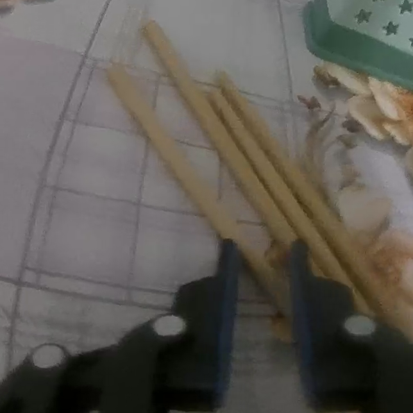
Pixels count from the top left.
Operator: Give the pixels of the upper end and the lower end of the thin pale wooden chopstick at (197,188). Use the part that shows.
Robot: (109,67) and (290,305)
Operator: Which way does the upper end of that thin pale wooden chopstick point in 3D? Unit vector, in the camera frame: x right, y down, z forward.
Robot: (-0.59, -0.77, 0.26)
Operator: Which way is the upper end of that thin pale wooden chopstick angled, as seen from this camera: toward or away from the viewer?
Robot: Away
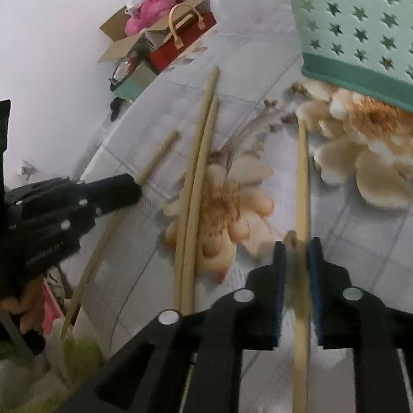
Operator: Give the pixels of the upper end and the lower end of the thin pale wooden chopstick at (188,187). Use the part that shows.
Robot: (217,66) and (177,310)
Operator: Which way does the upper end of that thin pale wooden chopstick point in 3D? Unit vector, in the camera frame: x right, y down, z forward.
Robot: (0.11, -0.93, 0.35)
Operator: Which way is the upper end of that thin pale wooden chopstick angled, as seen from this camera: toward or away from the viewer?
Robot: Away
